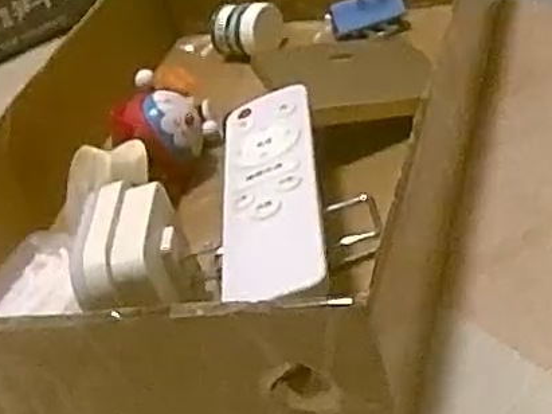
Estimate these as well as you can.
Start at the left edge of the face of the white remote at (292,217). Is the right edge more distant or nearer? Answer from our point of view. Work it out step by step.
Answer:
Normal (right, down, forward): x=-0.42, y=-0.75, z=-0.52
Result: nearer
